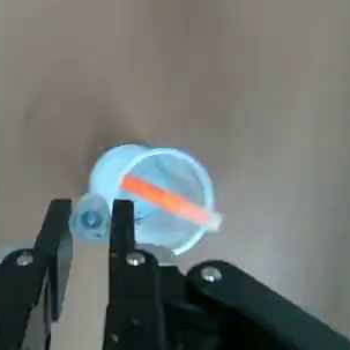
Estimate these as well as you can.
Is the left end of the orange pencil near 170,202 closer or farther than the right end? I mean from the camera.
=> Farther
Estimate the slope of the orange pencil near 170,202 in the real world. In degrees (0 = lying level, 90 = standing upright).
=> 42 degrees
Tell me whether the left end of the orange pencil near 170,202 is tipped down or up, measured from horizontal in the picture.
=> Up
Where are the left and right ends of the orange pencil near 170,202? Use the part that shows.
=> 122,179 and 219,225
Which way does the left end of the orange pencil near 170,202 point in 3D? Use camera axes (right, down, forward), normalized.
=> [-0.88, -0.37, 0.30]
